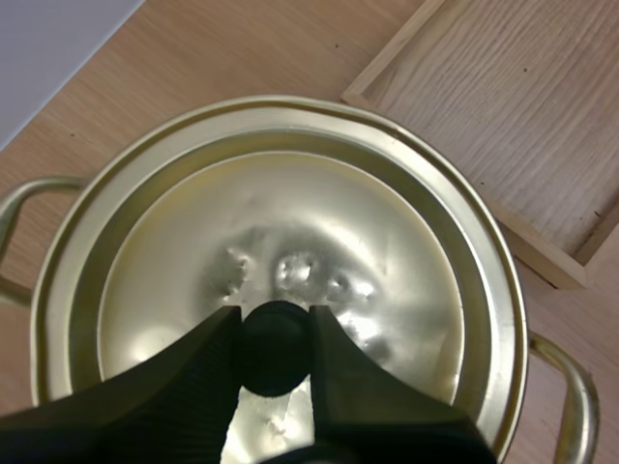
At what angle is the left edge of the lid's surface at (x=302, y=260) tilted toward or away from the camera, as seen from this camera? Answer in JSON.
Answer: {"direction": "away", "degrees": 2}
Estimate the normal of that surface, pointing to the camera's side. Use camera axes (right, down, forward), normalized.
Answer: x=-0.02, y=-0.03, z=-1.00
